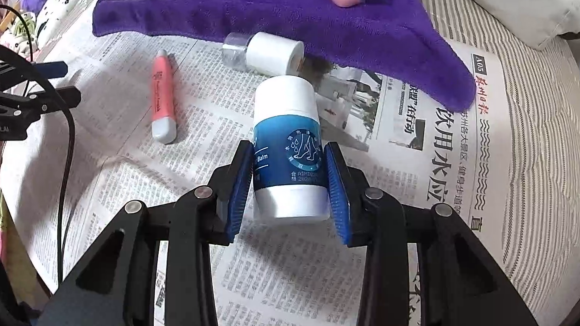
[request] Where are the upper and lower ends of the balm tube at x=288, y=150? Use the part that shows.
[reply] x=284, y=75 and x=293, y=224
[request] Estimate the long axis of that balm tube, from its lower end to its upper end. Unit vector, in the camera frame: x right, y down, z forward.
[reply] [-0.06, -0.97, 0.23]
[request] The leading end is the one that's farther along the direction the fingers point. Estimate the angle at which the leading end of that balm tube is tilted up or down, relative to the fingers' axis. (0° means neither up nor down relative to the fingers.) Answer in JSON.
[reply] {"direction": "up", "degrees": 44}
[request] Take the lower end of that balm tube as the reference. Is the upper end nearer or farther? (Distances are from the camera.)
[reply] farther
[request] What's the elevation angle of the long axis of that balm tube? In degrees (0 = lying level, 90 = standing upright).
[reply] 3 degrees
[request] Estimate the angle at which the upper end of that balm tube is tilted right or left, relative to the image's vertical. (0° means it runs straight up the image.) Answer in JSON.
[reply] {"direction": "left", "degrees": 4}
